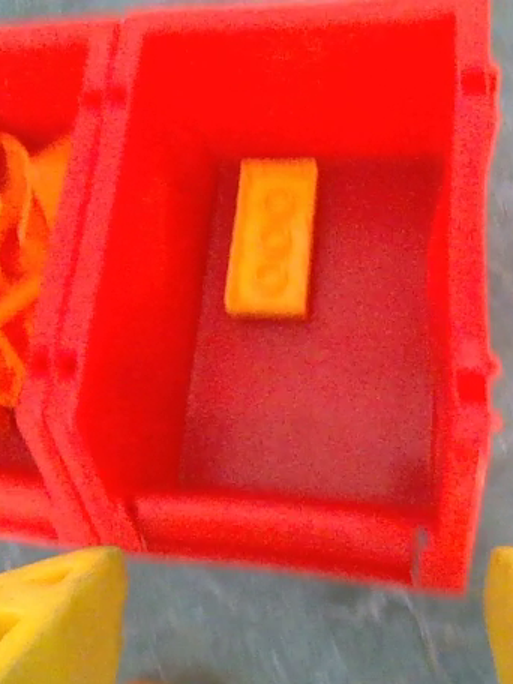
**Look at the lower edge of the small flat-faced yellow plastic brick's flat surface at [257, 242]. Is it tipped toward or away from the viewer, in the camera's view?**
Toward the viewer.

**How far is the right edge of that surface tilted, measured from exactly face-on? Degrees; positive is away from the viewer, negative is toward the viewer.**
-8

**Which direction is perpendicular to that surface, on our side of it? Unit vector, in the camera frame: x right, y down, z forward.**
[-0.14, -0.18, -0.97]

